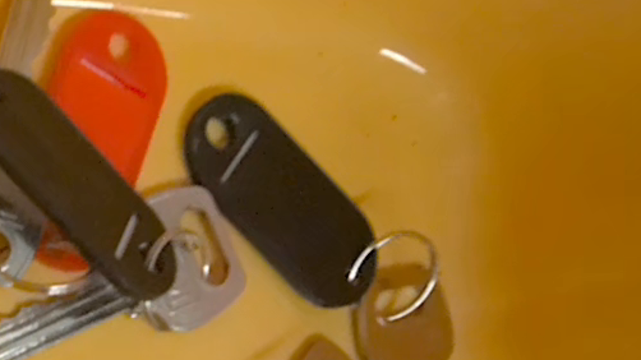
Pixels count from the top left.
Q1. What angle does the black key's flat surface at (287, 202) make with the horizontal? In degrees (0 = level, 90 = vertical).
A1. 6 deg.

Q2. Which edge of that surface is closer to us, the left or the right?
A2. Left.

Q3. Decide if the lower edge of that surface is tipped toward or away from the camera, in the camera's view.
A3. Toward.

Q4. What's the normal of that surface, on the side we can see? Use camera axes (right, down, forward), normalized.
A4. (0.58, -0.21, -0.79)

